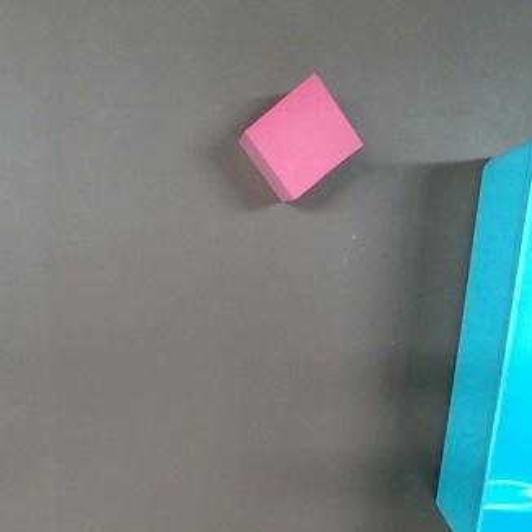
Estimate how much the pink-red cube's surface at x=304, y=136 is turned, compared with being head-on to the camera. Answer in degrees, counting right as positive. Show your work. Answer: Normal (right, down, forward): x=0.17, y=0.06, z=-0.98
Result: 13
